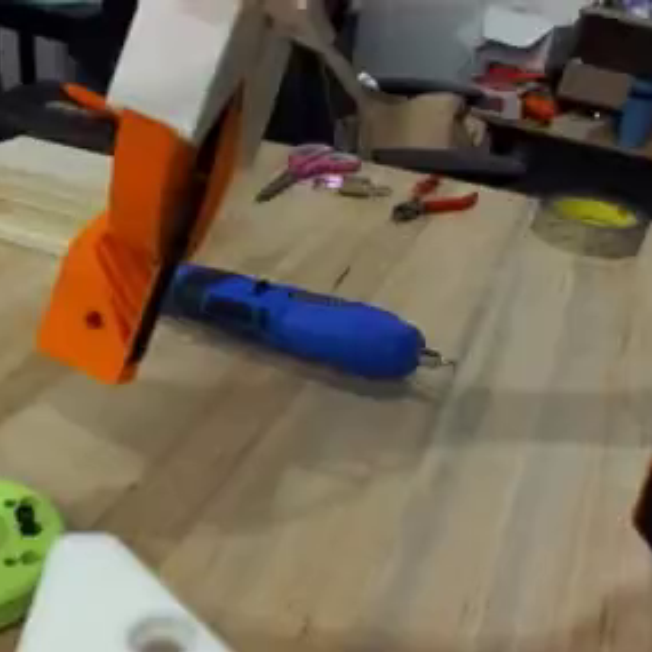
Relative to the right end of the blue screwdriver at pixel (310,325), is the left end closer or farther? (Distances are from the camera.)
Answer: Farther.
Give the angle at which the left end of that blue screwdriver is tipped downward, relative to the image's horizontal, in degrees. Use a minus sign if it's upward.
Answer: -16
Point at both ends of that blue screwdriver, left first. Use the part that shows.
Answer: (170,285) and (451,366)
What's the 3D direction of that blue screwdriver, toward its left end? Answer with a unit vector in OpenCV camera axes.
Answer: (-0.91, -0.27, 0.30)
